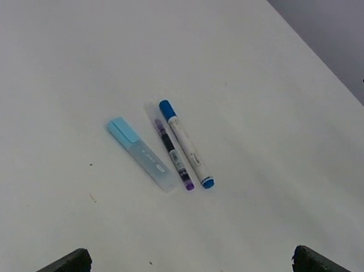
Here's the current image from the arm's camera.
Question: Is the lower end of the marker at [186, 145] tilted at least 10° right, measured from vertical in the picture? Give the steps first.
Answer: Ends: lower [210, 187]; upper [162, 100]
Result: yes

